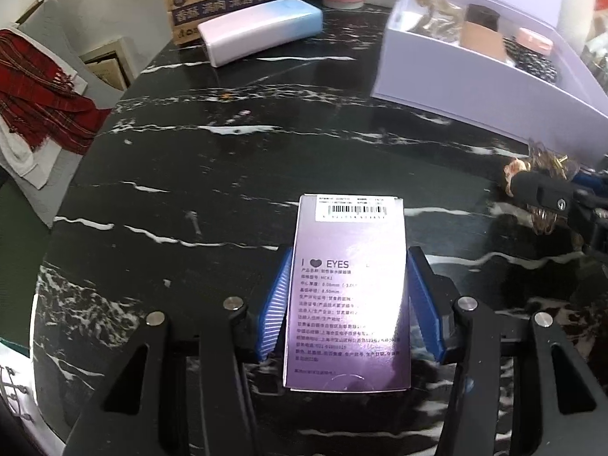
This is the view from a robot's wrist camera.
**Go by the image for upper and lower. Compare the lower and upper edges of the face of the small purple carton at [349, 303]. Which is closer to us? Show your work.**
Normal (right, down, forward): (-0.08, -0.42, -0.91)
Result: lower

